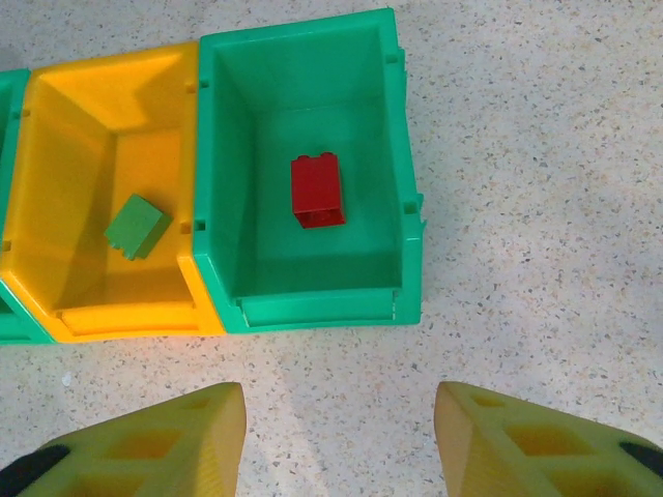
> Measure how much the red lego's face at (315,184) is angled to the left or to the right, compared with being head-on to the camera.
10 degrees left
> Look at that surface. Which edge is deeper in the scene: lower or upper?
upper
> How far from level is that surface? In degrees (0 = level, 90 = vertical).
2 degrees
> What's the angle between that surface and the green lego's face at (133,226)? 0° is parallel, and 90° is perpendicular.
2 degrees
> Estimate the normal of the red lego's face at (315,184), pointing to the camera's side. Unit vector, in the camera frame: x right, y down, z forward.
[-0.12, -0.26, -0.96]
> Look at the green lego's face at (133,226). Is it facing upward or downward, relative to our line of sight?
up
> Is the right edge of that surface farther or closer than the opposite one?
closer
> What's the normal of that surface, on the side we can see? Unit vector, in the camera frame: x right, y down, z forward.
[-0.14, -0.22, -0.97]
